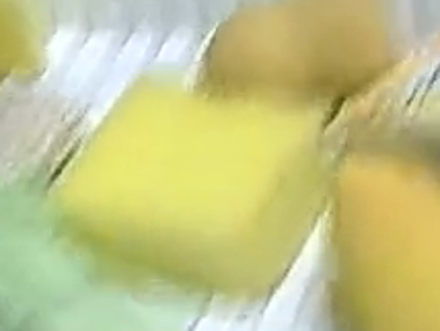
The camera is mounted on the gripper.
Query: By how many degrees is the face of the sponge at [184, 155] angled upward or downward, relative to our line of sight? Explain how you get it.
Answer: Normal (right, down, forward): x=-0.33, y=-0.62, z=-0.71
Result: 42° upward
